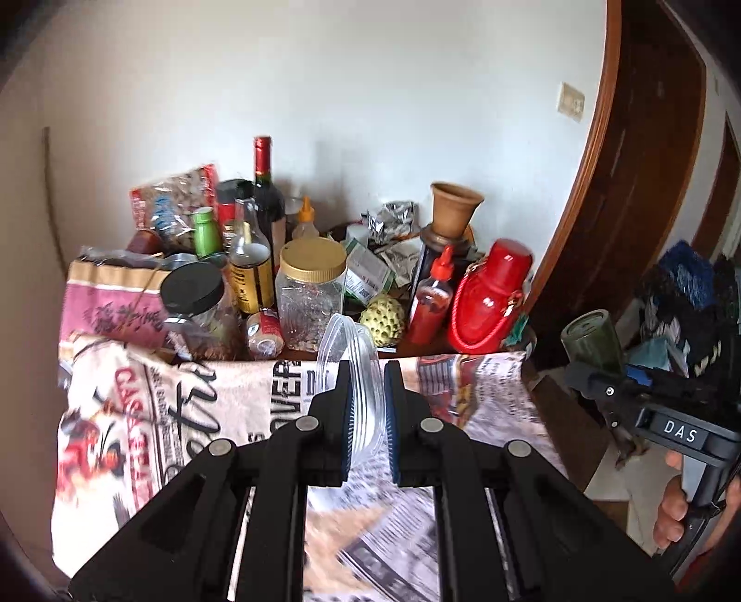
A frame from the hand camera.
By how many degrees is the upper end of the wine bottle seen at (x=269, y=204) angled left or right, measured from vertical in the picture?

Left by 10°

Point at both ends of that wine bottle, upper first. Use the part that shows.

(x=259, y=136) and (x=283, y=271)

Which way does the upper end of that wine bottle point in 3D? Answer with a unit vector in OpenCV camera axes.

[-0.09, -0.87, -0.48]

